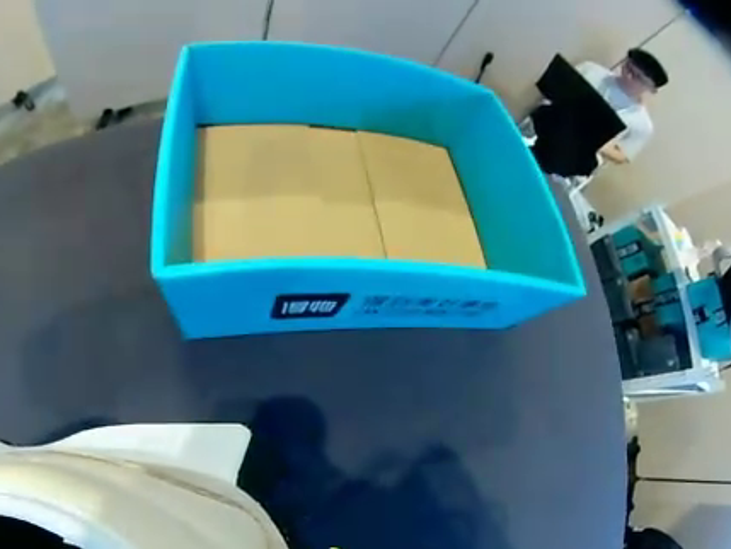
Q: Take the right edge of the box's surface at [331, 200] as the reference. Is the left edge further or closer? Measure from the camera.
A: closer
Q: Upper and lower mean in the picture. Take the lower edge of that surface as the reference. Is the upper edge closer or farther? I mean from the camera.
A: farther
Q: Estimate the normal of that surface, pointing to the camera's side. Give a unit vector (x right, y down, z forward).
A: (0.34, -0.41, -0.84)
